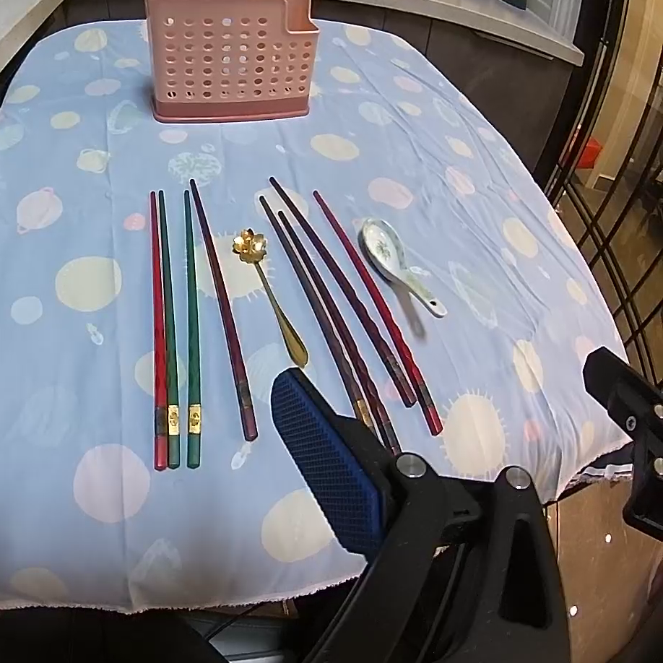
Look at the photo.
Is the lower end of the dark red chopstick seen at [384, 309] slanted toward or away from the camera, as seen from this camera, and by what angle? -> 24° toward
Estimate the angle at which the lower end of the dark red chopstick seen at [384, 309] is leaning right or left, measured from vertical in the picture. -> 27° right
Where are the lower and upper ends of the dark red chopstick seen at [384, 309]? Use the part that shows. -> [439, 434] and [314, 191]
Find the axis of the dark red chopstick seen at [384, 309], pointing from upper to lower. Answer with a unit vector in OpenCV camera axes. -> [0.40, 0.83, -0.39]
